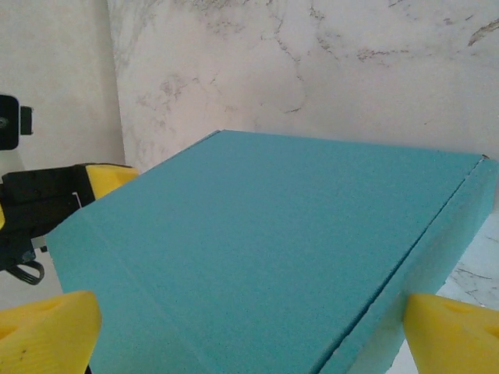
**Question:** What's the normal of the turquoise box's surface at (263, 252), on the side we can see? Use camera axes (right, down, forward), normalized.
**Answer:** (-0.27, -0.84, -0.47)

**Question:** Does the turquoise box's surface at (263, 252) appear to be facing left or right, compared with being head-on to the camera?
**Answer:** Left.

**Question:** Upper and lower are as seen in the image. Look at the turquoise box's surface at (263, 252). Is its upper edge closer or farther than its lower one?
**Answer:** Farther.

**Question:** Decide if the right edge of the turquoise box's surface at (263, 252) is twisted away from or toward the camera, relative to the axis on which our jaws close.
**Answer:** Toward.

